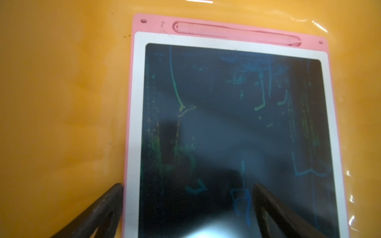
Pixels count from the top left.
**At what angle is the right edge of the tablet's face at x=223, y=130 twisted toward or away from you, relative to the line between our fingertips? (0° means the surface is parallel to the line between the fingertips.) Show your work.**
Normal (right, down, forward): (0.16, -0.10, -0.98)
Line between the fingertips: (1.00, 0.00, 0.01)
Result: Away by 9°

